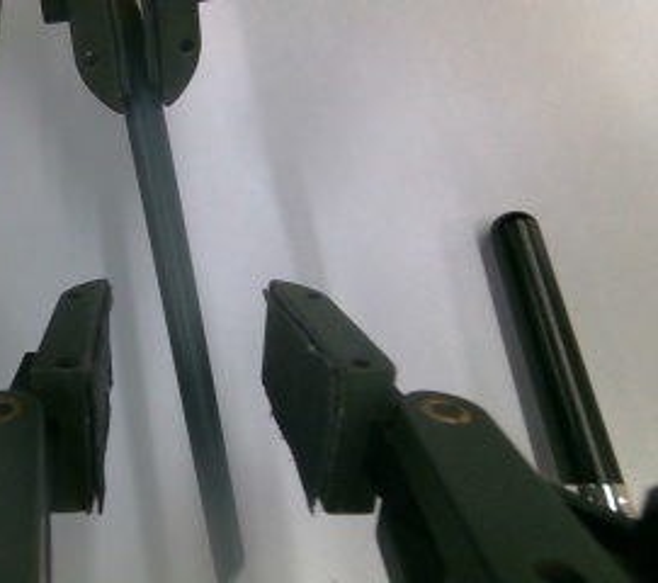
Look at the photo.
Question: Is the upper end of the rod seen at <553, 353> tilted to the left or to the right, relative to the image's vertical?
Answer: to the left

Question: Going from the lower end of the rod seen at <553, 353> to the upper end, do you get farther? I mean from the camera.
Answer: yes

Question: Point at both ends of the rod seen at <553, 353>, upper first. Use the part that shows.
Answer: <510, 213> and <603, 513>

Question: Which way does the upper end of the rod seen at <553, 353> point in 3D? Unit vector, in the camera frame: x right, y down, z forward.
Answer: x=-0.14, y=-0.94, z=0.31

